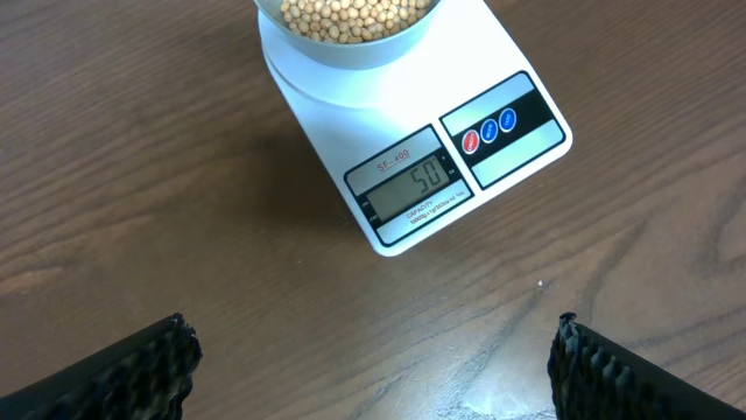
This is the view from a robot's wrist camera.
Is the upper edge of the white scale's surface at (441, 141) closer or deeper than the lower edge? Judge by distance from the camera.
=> deeper
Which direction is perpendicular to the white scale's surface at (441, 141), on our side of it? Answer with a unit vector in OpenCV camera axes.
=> (0.00, -0.08, -1.00)
